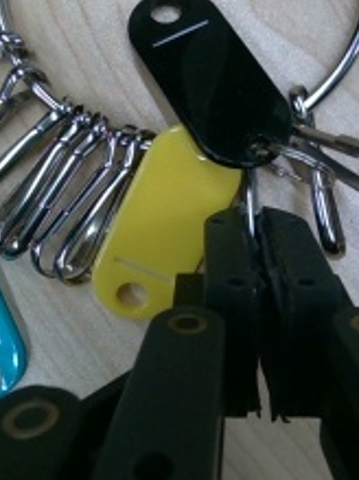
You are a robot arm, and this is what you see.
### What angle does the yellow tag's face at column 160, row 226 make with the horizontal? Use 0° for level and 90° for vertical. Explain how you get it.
Normal (right, down, forward): [0.03, 0.26, -0.97]
Up: [-0.05, 0.10, -0.99]
Result: 10 degrees.

